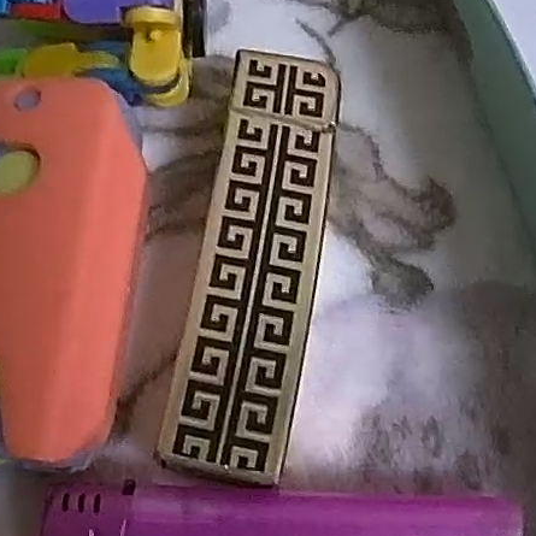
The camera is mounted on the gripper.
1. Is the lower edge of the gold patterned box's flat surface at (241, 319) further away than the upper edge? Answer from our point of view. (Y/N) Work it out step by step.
Normal (right, down, forward): [0.08, -0.39, -0.92]
Result: N
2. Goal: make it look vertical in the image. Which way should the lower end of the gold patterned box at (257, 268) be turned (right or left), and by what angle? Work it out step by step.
Ends: lower (218, 480); upper (286, 55)
Result: turn it 9° right
